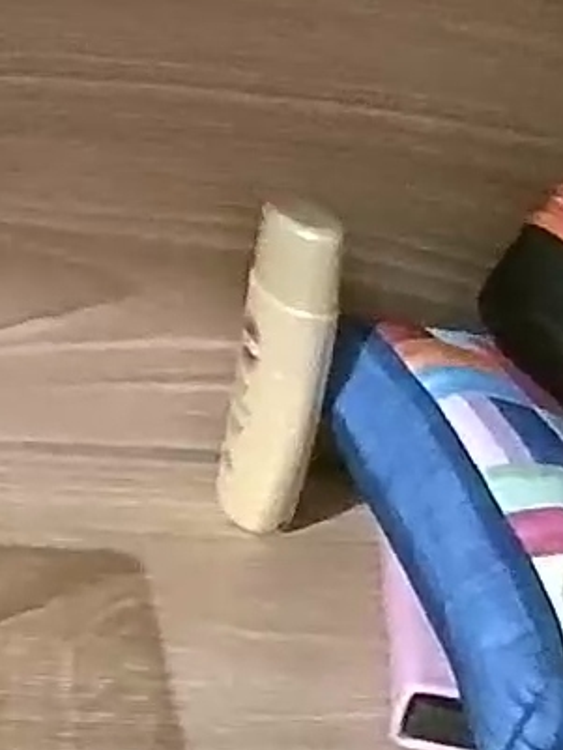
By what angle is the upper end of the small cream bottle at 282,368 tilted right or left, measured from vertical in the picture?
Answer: right by 11 degrees
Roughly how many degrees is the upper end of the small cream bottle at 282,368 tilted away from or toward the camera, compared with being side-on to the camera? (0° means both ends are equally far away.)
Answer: toward the camera by 24 degrees
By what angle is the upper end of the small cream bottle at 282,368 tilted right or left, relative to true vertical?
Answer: right by 1 degree
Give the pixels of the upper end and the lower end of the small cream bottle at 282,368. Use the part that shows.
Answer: 308,205 and 246,530
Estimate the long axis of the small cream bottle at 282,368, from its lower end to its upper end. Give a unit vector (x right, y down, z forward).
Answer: x=0.19, y=-0.89, z=-0.40
